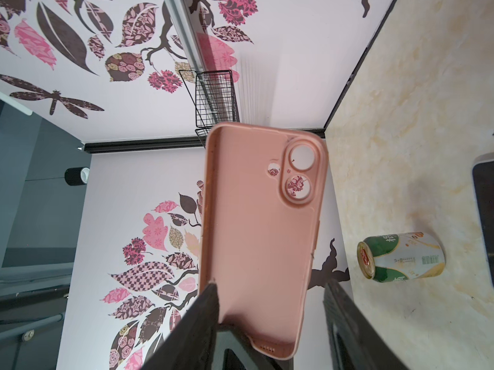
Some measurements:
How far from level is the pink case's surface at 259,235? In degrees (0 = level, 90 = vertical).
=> 74°
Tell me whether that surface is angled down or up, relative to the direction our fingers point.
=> up
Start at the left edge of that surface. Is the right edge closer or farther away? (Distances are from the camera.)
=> closer
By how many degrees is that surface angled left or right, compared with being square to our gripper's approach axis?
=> 12° left
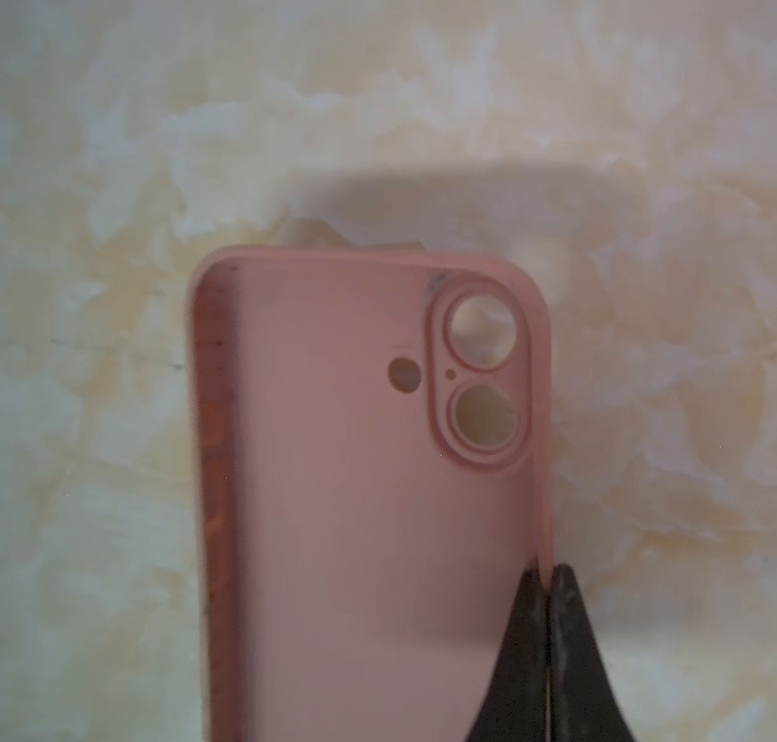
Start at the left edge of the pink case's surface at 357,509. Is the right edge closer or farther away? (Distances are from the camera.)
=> closer
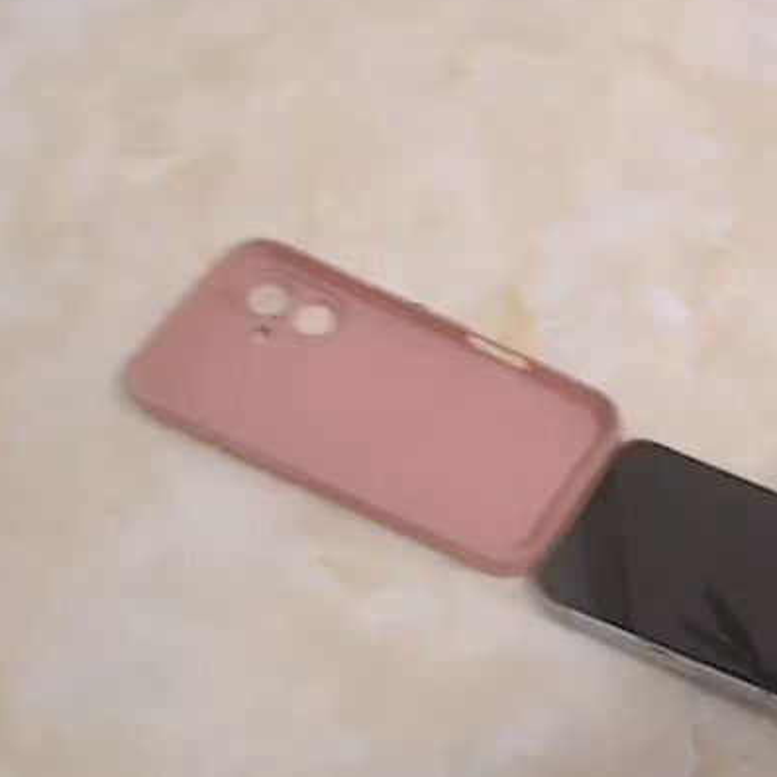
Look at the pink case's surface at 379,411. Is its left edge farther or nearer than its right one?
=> farther
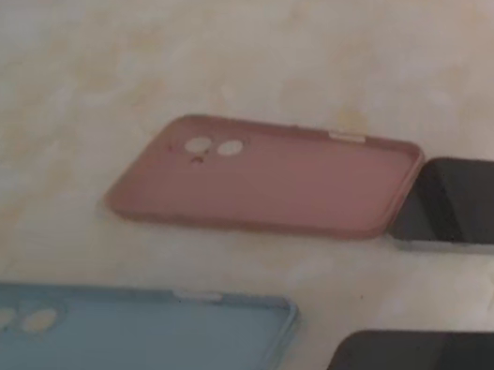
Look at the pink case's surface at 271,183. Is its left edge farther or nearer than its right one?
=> farther
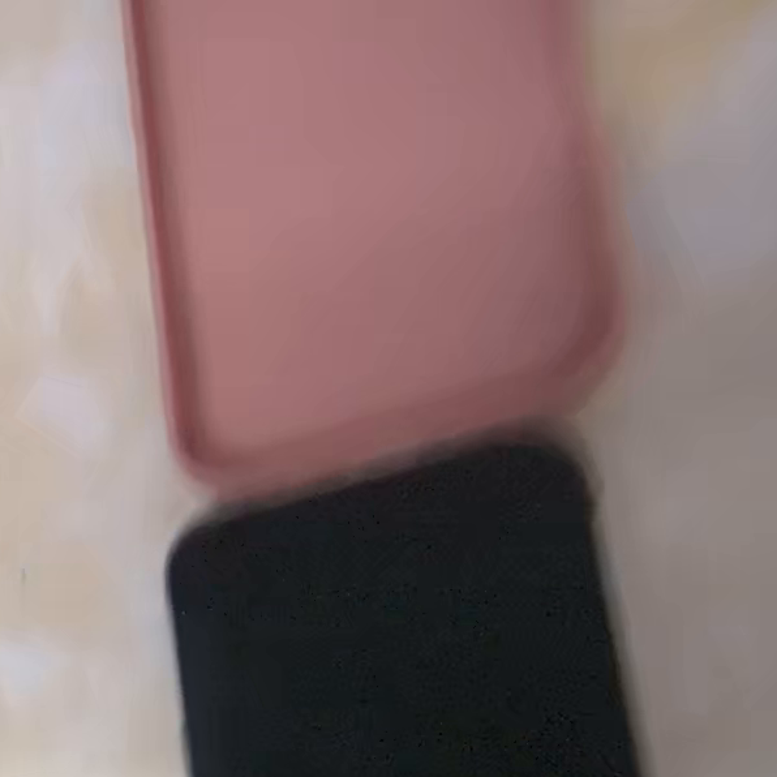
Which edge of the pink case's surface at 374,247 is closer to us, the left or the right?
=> right
